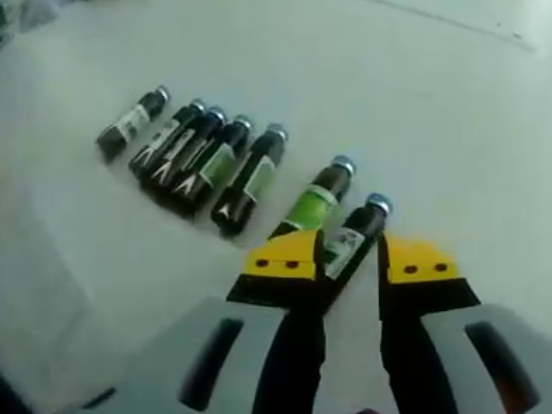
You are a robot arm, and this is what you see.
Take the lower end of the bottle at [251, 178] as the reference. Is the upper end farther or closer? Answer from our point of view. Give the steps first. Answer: Ends: upper [283, 127]; lower [221, 231]
Axis, lower to upper (right, down, forward): (0.42, -0.83, 0.38)
Result: Farther
